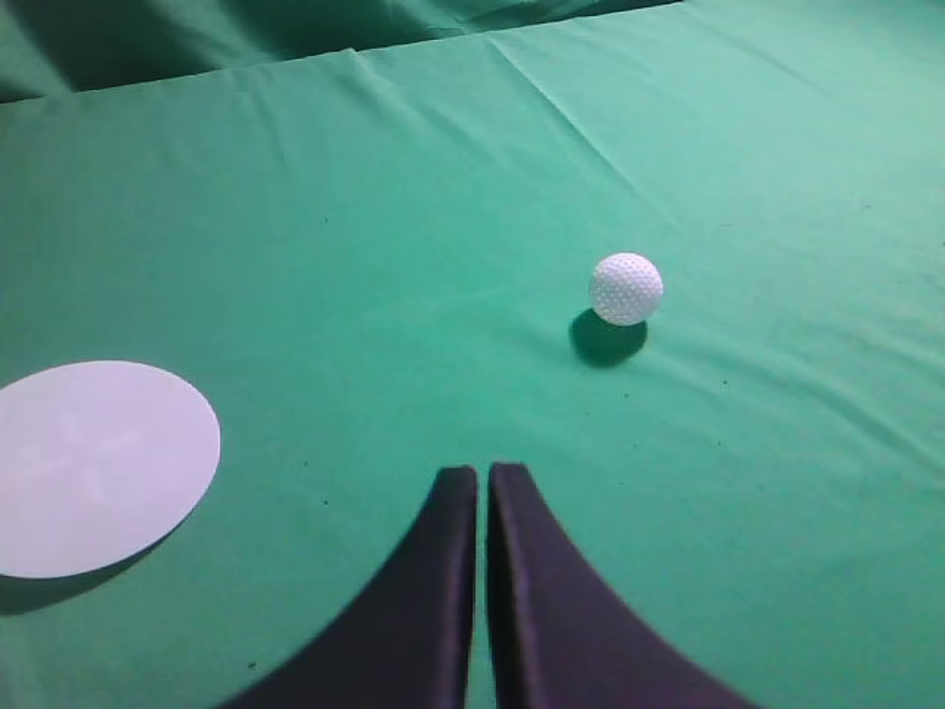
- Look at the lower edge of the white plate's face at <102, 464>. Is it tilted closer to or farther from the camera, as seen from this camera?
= Closer.
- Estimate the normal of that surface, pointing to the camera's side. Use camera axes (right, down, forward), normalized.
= x=0.11, y=-0.69, z=-0.71
